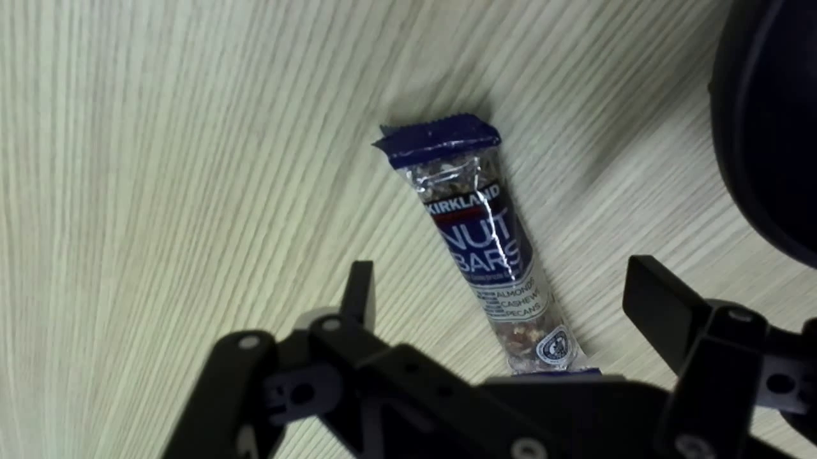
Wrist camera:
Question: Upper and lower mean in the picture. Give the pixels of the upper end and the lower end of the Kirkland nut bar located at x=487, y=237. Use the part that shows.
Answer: x=426, y=104 and x=551, y=379

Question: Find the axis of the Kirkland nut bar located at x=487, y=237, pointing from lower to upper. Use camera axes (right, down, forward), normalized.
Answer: x=-0.43, y=-0.79, z=-0.44

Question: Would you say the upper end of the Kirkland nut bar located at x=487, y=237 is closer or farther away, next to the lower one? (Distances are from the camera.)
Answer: Closer

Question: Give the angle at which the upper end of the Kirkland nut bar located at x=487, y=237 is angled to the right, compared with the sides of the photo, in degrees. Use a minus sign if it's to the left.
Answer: -24

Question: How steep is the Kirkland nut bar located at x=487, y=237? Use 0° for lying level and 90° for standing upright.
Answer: 2 deg

